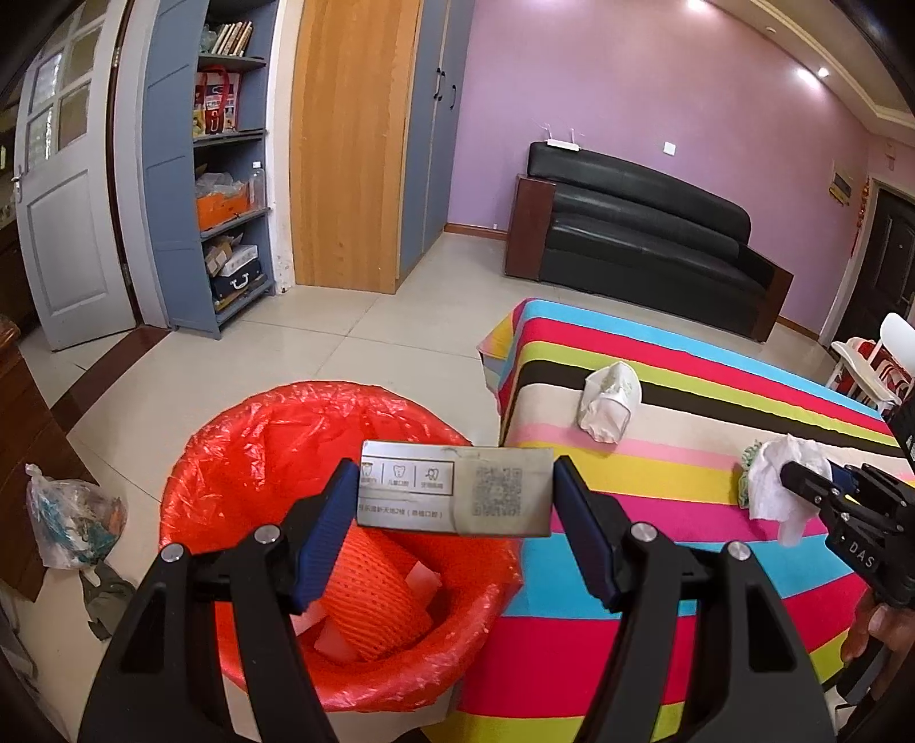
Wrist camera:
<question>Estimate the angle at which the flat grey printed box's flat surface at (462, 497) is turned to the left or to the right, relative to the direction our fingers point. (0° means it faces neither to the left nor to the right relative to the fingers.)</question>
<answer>To the left by 6 degrees.</answer>
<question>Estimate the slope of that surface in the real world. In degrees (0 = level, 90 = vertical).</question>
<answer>32 degrees.</answer>
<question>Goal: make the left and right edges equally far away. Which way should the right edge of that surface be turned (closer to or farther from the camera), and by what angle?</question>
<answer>Turn it farther from the camera by 3 degrees.</answer>
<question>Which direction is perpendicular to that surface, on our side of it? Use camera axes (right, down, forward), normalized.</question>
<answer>(-0.06, -0.37, -0.93)</answer>
